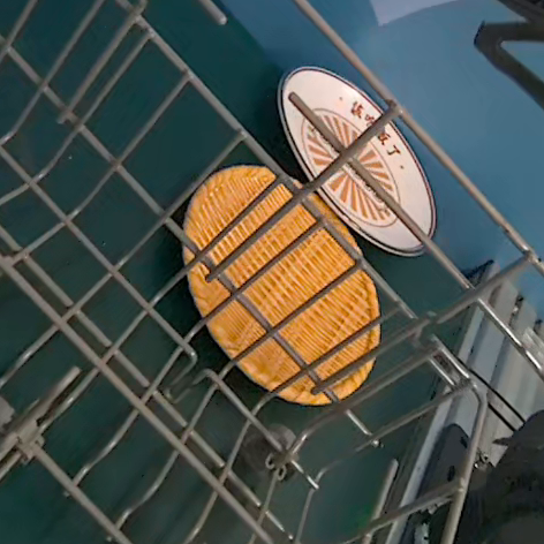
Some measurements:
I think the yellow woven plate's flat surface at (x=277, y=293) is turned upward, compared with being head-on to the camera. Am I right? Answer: yep
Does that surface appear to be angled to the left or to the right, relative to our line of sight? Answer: right
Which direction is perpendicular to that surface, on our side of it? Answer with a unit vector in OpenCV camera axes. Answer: [0.60, -0.44, -0.67]
